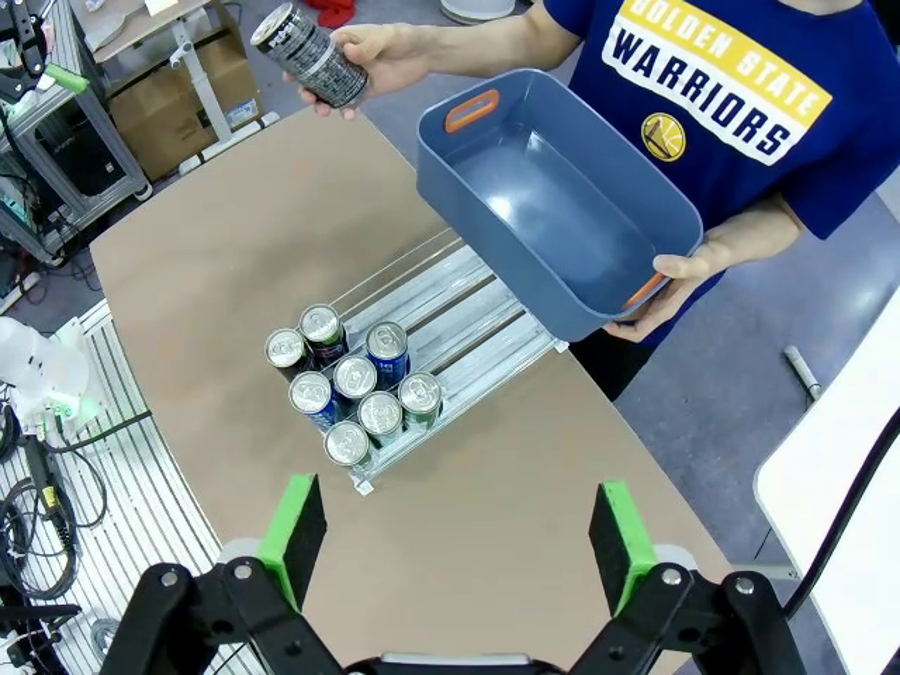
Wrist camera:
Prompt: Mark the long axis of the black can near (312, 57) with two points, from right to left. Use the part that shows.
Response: (358, 97) and (265, 18)

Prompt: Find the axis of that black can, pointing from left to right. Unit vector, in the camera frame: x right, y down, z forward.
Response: x=0.47, y=0.22, z=0.85

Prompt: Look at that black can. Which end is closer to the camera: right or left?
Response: left

